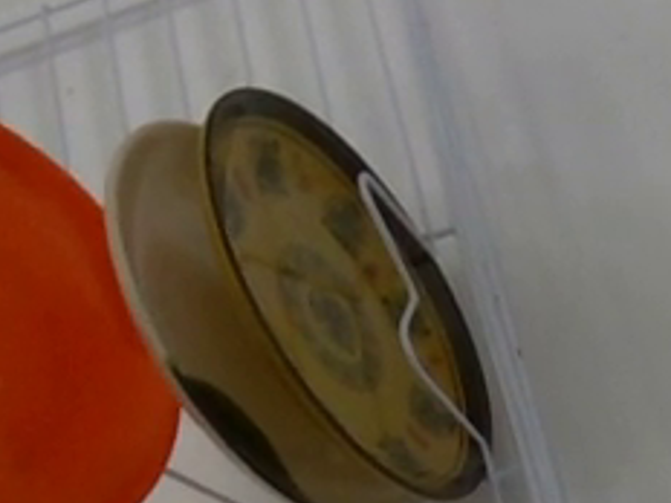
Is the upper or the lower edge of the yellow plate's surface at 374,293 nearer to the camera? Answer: the lower edge
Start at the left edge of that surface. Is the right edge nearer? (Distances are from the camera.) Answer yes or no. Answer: no
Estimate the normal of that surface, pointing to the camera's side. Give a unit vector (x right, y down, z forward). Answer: (0.74, -0.48, -0.47)
